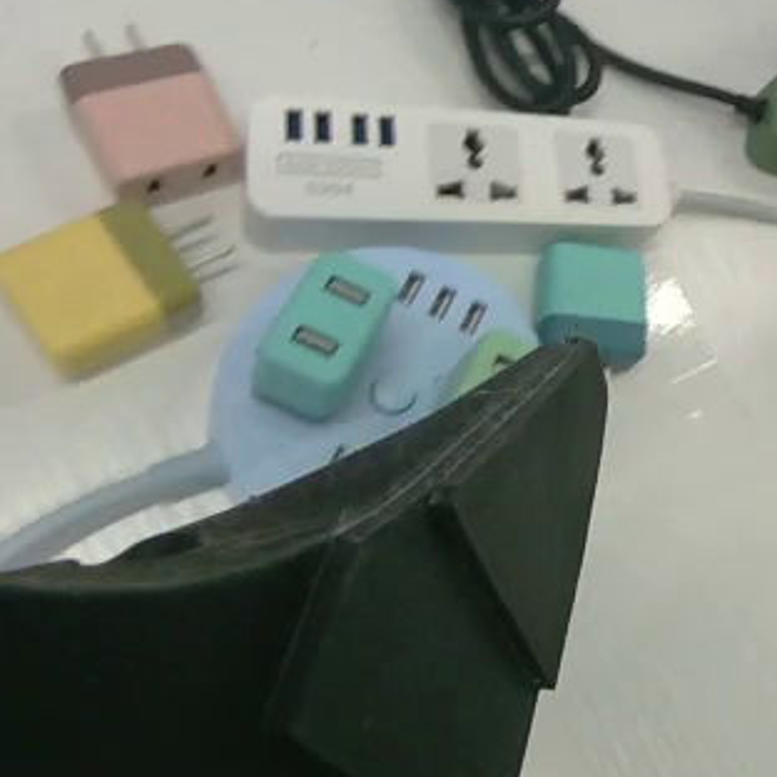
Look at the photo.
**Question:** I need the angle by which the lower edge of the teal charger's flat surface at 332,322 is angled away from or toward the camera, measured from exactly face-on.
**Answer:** 18 degrees toward

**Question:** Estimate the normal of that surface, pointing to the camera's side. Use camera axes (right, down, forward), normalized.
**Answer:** [0.11, -0.26, -0.96]

